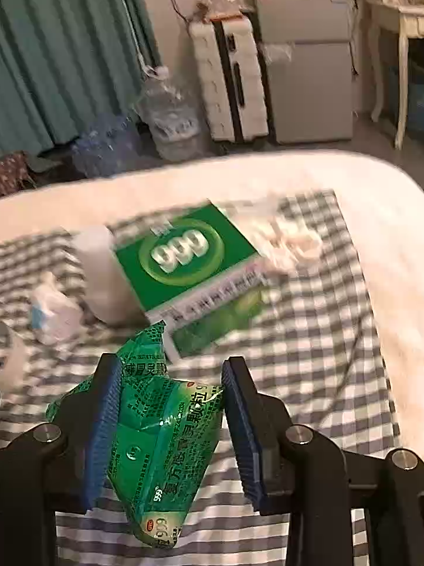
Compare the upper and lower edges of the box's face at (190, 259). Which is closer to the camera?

Lower

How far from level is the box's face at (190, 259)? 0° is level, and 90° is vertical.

4°

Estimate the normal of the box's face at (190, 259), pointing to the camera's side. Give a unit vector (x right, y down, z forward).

x=-0.13, y=-0.57, z=-0.81

